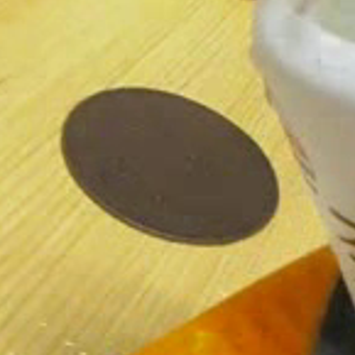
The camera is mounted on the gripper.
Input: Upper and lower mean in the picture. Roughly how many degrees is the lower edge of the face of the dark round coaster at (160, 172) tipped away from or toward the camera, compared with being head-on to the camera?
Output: 41 degrees toward.
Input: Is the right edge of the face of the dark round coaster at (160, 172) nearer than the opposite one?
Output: Nope.
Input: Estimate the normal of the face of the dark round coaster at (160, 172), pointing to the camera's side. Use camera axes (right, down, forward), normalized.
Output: x=0.25, y=-0.63, z=-0.73
